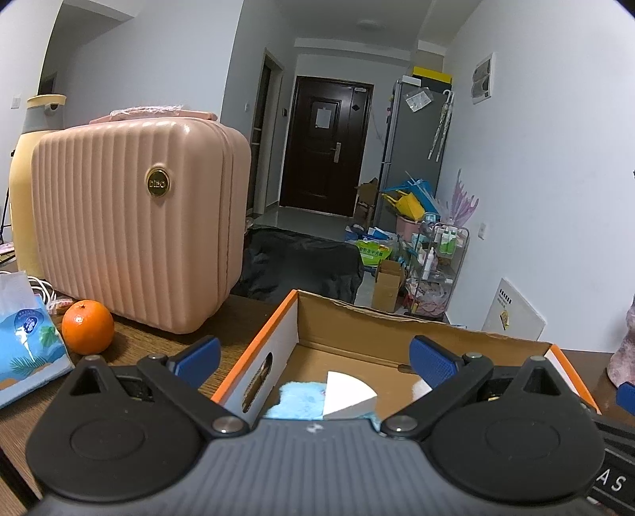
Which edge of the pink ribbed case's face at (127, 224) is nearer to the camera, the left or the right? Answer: right
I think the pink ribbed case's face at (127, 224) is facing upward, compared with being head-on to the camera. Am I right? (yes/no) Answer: no
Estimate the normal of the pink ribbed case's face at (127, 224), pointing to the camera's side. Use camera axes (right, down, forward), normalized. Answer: x=-0.10, y=0.34, z=-0.94
